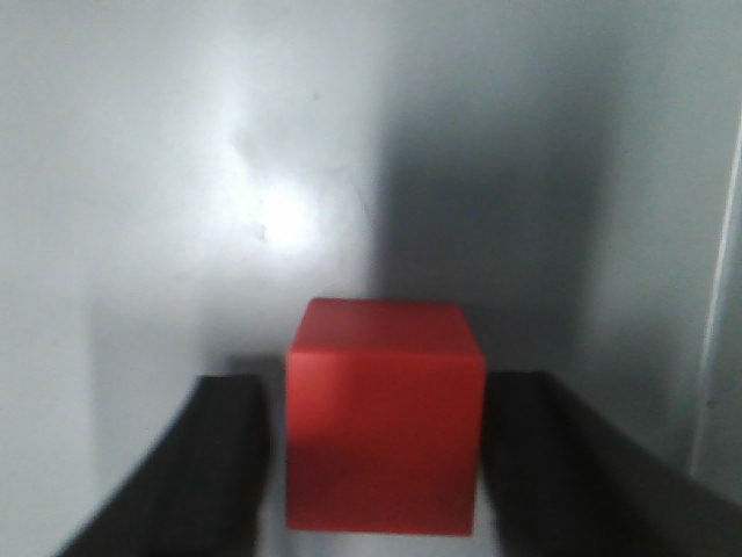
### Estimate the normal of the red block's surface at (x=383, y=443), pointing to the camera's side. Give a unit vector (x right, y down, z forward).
[-0.03, 0.18, -0.98]

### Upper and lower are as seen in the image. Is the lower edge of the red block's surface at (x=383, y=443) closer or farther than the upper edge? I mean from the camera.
Farther

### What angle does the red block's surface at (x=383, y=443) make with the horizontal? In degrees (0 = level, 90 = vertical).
4°

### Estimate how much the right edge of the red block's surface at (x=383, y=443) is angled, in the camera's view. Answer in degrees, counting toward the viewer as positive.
1

